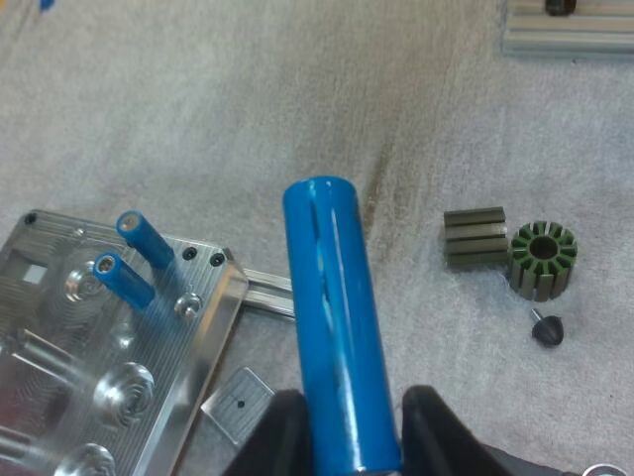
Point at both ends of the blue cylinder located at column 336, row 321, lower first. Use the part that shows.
column 356, row 475 and column 317, row 177

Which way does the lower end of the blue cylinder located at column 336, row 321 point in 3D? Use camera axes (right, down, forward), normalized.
(0.11, 0.89, -0.45)

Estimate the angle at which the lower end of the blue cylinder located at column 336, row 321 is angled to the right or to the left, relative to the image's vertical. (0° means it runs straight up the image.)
7° right

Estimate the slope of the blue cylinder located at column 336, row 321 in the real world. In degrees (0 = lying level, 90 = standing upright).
5°

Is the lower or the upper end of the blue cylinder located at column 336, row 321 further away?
Upper

